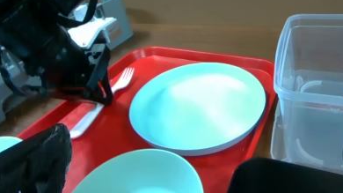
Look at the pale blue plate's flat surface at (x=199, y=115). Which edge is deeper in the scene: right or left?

The left edge

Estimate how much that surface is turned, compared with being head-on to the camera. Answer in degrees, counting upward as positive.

49

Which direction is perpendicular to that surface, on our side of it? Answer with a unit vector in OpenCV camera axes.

x=-0.19, y=-0.79, z=-0.58

